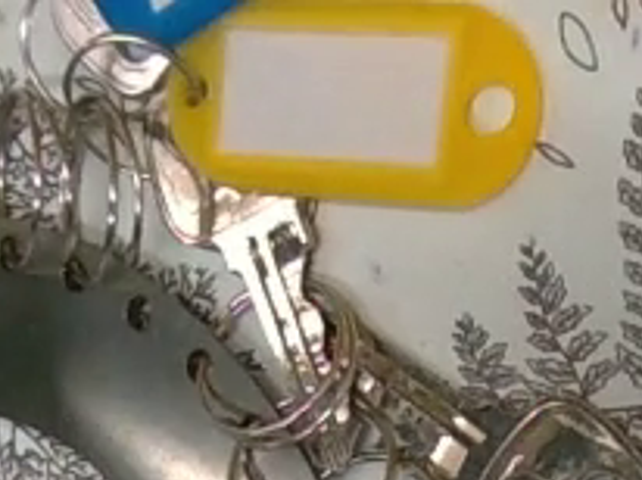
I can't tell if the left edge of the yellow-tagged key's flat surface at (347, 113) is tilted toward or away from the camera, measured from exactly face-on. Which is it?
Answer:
away
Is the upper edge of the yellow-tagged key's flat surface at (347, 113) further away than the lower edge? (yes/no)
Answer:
yes
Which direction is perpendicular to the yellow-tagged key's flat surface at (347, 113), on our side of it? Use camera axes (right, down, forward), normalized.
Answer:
(-0.45, -0.11, -0.89)
